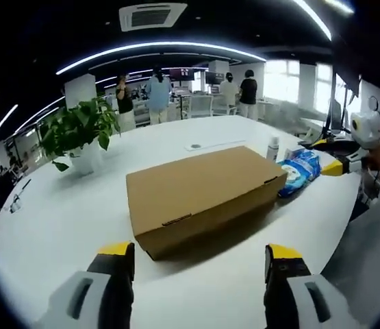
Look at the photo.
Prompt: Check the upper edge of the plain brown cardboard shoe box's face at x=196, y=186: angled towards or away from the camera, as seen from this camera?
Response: away

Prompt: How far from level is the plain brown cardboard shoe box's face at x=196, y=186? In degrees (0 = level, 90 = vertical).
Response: 1°

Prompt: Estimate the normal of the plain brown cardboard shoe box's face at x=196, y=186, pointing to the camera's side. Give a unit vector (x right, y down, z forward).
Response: x=-0.07, y=-0.86, z=-0.50

